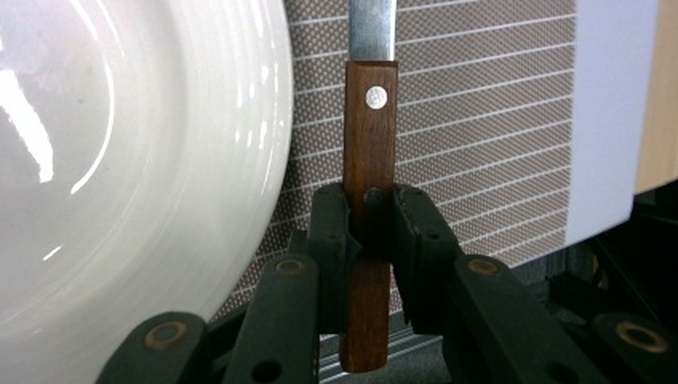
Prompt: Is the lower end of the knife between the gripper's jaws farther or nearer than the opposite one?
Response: Farther

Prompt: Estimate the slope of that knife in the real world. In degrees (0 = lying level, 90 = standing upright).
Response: 5 degrees

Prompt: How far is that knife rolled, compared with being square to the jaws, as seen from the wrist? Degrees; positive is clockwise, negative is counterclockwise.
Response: -1

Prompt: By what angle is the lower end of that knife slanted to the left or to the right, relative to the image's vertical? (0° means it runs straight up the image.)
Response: 0 degrees

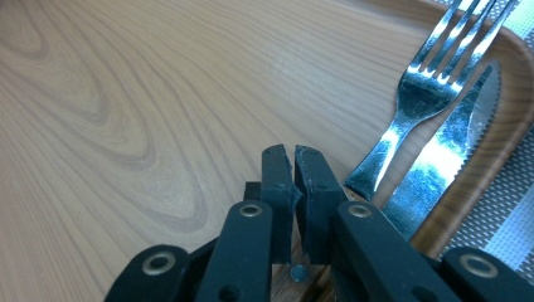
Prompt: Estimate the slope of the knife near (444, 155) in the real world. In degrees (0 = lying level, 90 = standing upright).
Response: 1 degree

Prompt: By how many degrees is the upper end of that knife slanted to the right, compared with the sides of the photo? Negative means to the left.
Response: 34

